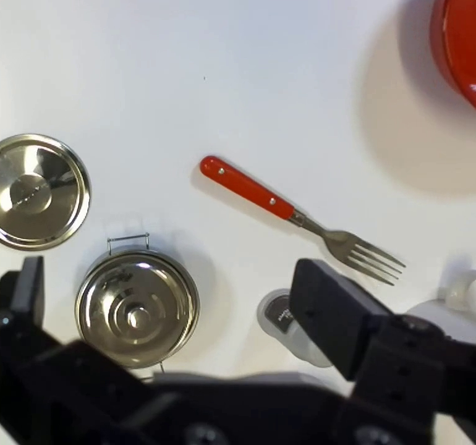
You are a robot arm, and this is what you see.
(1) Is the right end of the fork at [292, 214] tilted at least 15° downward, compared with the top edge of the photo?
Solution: Yes
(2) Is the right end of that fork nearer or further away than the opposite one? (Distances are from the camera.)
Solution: Further away
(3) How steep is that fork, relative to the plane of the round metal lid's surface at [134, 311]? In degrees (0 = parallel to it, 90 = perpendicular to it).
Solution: 15°
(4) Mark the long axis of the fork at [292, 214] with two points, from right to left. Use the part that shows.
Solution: [398, 278] and [201, 160]
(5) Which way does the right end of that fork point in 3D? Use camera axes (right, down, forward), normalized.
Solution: [0.78, 0.48, 0.41]
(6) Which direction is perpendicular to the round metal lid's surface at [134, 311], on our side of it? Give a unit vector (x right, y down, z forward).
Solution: [0.15, 0.05, -0.99]
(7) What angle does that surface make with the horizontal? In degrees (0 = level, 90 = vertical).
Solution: 13°
